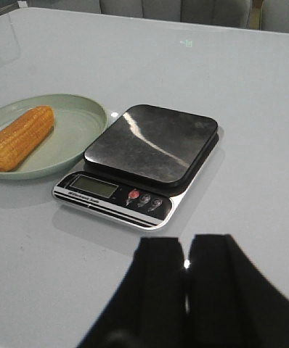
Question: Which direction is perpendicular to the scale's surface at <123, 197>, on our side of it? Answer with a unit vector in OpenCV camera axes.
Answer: x=-0.16, y=-0.68, z=-0.71

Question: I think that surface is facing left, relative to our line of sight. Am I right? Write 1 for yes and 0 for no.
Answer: 1

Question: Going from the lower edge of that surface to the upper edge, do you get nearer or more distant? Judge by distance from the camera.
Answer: more distant

